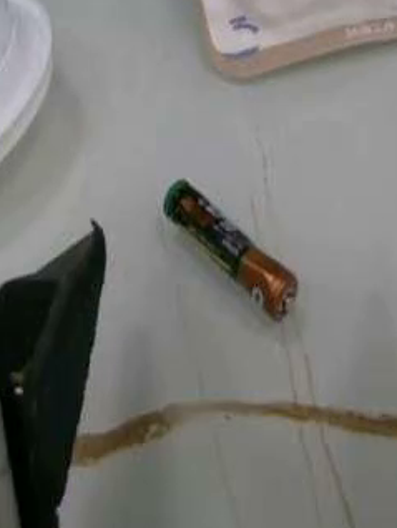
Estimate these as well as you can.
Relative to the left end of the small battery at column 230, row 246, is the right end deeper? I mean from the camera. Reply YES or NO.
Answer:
NO
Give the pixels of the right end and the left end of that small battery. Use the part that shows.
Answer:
column 291, row 305 and column 168, row 187
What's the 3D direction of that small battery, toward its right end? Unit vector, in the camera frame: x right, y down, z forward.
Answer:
(0.67, 0.51, -0.54)
